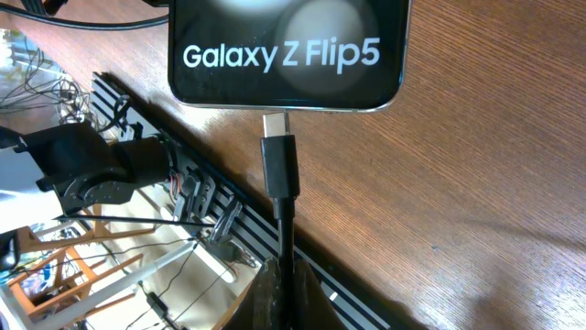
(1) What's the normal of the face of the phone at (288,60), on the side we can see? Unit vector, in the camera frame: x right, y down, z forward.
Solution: x=-0.27, y=0.11, z=-0.95
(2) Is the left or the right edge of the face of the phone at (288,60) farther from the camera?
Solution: left
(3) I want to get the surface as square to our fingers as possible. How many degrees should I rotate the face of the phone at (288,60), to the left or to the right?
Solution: turn it 17 degrees right
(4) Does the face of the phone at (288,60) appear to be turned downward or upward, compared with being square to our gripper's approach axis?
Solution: up
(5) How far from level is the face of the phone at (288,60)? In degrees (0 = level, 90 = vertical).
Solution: 17 degrees
